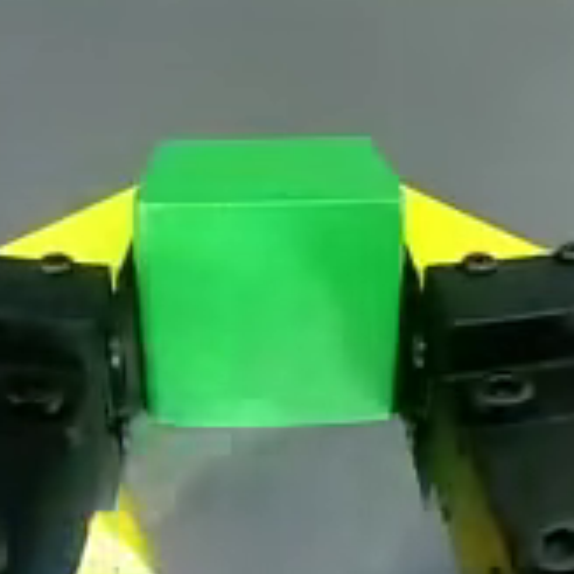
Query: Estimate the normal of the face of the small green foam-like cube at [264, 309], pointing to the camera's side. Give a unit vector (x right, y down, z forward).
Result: [0.04, 0.37, -0.93]
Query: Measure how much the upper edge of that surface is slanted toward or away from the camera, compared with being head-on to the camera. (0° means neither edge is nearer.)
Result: toward by 24°
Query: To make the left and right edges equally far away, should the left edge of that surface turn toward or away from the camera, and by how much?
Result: turn it away from the camera by 1°
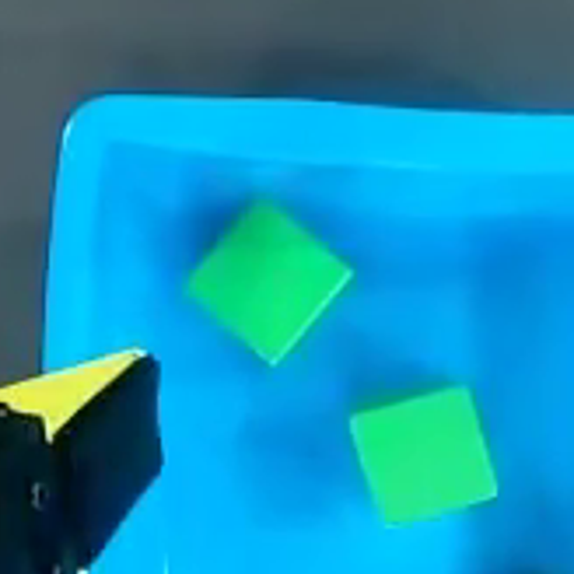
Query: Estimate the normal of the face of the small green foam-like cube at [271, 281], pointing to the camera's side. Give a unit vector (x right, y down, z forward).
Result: [-0.10, -0.06, -0.99]
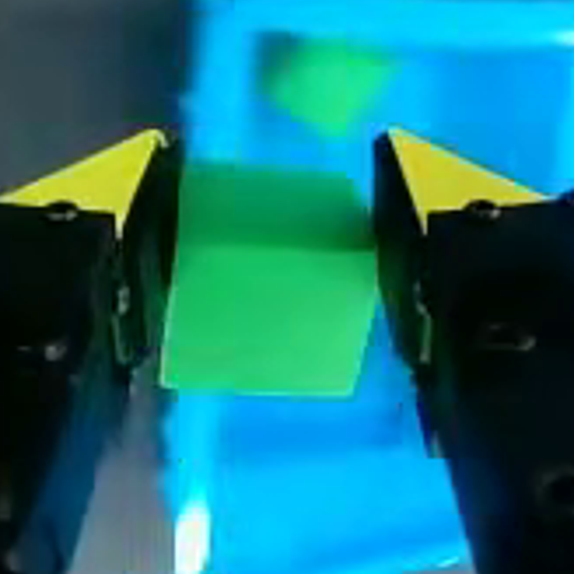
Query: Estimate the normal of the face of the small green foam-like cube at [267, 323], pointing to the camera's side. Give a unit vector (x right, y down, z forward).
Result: [0.16, 0.56, -0.81]
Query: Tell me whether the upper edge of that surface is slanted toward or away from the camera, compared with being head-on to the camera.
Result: toward
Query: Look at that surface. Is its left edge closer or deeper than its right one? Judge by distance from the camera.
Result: closer
